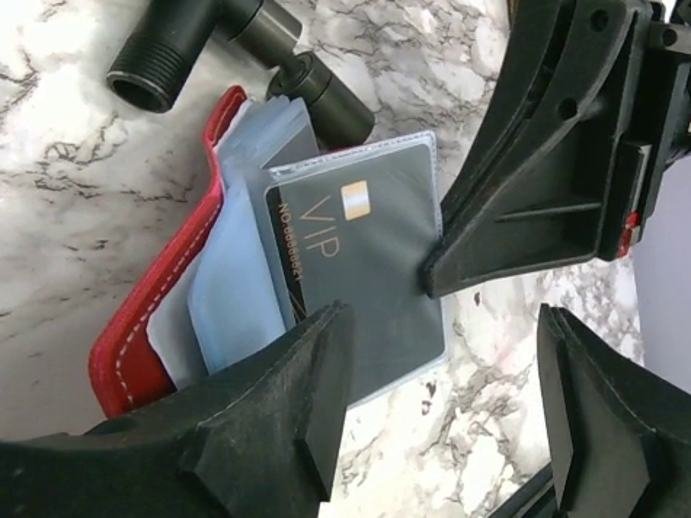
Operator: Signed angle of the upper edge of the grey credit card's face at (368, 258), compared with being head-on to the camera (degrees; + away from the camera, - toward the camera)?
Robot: -24
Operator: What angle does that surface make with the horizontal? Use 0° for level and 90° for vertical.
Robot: 33°
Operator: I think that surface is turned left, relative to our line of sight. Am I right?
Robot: no
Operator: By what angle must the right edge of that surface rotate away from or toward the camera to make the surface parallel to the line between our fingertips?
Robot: turn it 37° toward the camera
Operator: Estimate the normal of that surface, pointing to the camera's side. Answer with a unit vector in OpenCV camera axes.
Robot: [0.44, 0.36, -0.82]
